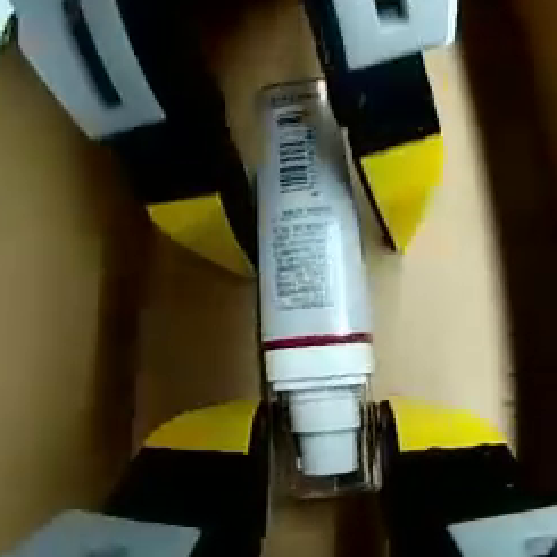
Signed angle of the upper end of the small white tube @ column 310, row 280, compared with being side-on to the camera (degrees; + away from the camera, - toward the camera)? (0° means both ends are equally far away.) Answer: 14
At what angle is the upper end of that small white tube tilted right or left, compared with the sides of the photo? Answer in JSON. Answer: {"direction": "left", "degrees": 5}
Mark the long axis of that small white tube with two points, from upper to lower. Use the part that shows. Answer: column 292, row 82 and column 330, row 477
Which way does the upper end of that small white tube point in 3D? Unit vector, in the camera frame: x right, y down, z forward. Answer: x=-0.07, y=-0.97, z=0.22
